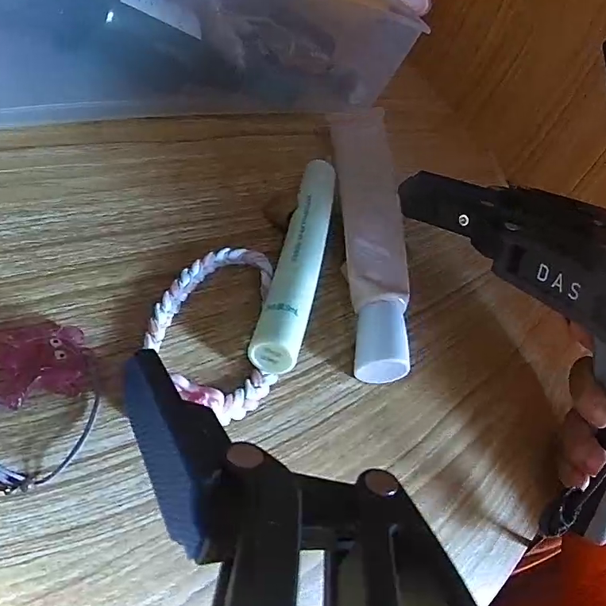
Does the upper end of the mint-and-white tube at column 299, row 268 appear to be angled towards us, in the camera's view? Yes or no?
No

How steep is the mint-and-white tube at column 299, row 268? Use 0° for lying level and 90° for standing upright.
1 degree

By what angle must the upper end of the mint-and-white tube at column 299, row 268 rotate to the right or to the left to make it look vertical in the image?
Turn it to the left by 15 degrees

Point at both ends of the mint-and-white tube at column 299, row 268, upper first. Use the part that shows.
column 322, row 160 and column 266, row 373

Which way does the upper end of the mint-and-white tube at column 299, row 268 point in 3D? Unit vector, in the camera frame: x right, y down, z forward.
(0.19, -0.71, 0.68)

